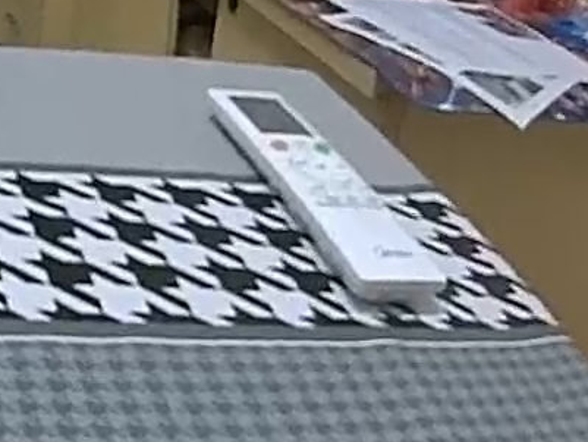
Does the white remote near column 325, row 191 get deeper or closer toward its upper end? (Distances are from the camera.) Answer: Deeper.
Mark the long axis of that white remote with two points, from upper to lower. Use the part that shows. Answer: column 221, row 79 and column 421, row 310
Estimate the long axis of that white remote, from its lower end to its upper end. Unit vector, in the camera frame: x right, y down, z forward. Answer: [-0.43, -0.51, 0.75]
